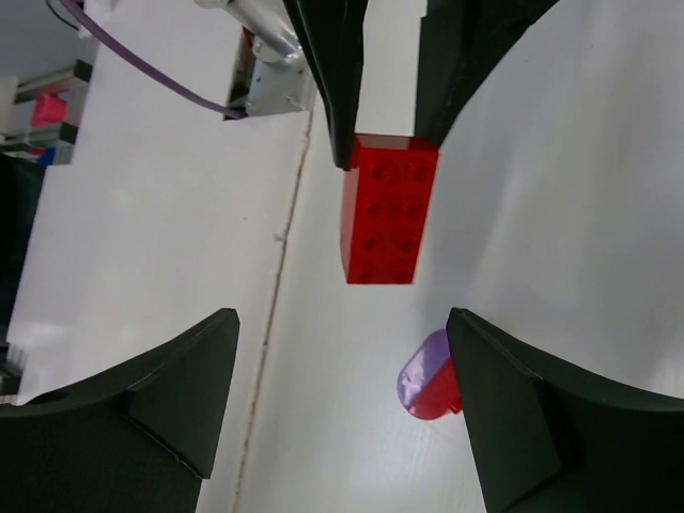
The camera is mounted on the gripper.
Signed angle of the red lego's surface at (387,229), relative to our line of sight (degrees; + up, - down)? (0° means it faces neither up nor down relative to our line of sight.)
-26

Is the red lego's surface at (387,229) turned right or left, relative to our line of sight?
Right

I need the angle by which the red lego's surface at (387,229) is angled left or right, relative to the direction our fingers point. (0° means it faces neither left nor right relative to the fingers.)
6° right

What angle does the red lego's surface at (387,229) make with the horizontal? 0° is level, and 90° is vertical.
55°

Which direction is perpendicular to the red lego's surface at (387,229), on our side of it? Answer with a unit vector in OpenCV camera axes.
[0.10, 0.48, -0.87]

